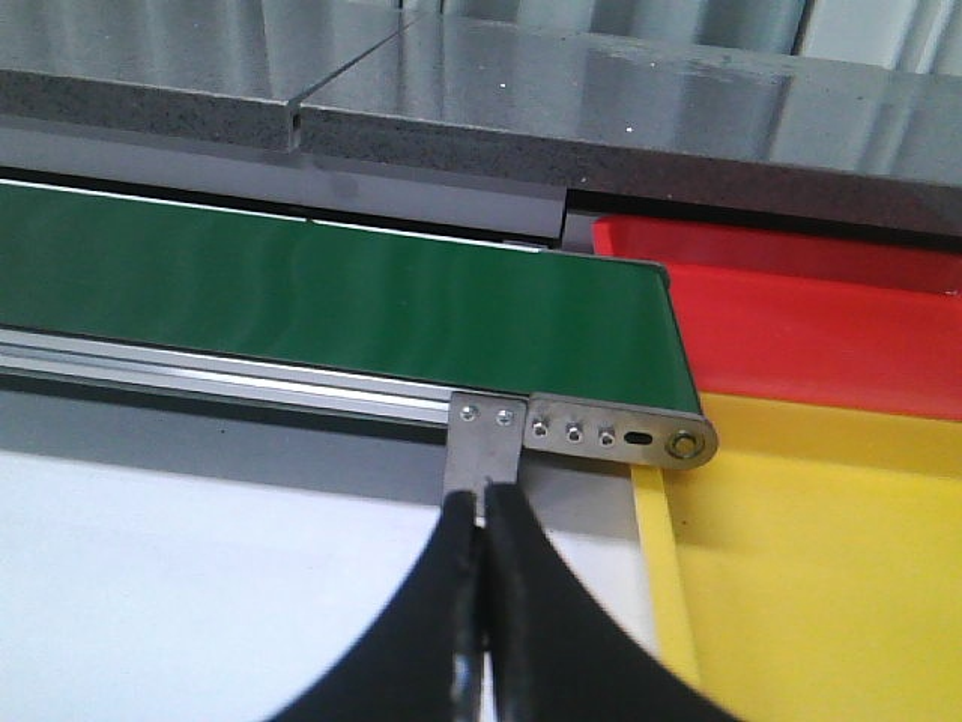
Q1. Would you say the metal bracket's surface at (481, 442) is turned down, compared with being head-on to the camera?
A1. yes

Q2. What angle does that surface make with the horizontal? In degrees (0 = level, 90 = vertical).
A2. 88°

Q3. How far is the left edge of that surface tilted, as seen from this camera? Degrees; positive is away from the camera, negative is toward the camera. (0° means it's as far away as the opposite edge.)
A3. 6

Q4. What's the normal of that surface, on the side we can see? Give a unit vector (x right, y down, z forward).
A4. x=-0.08, y=0.51, z=-0.86

